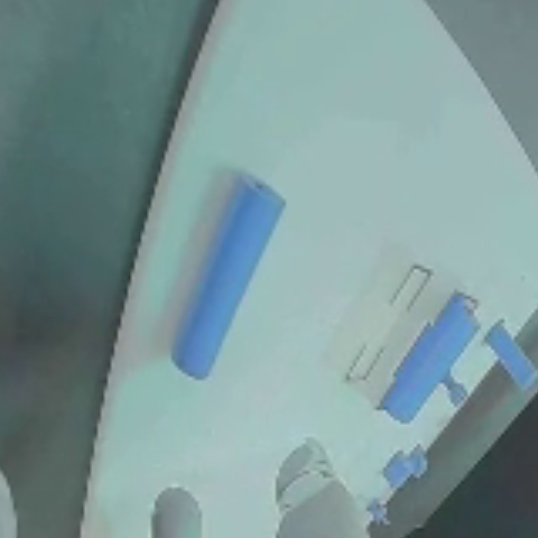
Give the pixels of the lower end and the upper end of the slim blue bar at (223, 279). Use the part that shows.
(186, 374) and (263, 183)

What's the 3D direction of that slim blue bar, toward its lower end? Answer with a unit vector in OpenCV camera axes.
[-0.46, 0.86, 0.21]

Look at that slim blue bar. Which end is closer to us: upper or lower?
upper

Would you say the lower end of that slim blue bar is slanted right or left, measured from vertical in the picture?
left

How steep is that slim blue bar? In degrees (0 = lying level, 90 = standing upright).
4 deg

